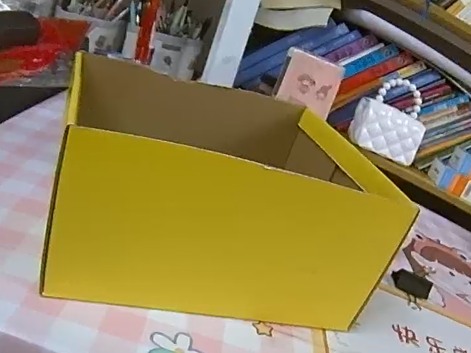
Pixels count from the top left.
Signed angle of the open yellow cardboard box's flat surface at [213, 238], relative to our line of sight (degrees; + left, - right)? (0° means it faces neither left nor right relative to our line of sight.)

-14

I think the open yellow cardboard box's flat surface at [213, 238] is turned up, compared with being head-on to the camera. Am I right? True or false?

false

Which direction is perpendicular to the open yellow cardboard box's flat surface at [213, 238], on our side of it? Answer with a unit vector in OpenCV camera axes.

(0.24, 0.45, -0.86)

